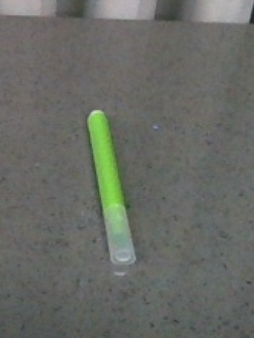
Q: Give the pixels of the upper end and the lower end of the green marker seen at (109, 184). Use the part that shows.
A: (95, 110) and (123, 264)
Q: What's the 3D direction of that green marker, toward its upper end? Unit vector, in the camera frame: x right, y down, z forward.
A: (-0.14, -0.72, 0.68)
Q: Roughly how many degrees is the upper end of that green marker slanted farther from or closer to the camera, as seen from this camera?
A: 42° farther
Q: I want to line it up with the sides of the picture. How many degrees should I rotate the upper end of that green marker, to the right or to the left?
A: Turn it 11° right
